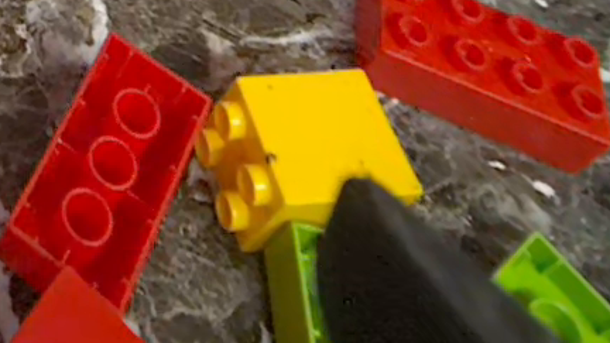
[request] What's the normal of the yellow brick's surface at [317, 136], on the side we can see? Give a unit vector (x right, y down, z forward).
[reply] (0.41, -0.42, -0.81)
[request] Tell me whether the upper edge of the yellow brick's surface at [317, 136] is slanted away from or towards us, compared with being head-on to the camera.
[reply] Away
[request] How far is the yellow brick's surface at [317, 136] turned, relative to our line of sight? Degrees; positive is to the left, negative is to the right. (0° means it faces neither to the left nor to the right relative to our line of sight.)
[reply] -28
